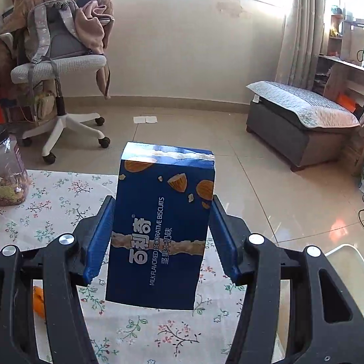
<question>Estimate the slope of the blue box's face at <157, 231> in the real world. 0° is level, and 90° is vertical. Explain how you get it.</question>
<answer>Normal (right, down, forward): x=0.08, y=-0.02, z=-1.00
Up: x=0.10, y=-0.77, z=-0.63
Result: 49 deg</answer>
